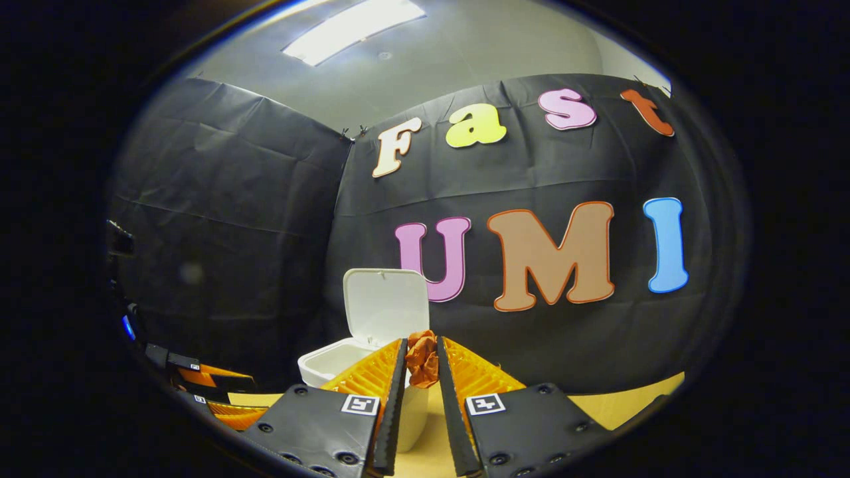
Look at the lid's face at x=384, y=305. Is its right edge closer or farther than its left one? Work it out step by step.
Normal (right, down, forward): [-0.21, -0.01, -0.98]
Result: closer
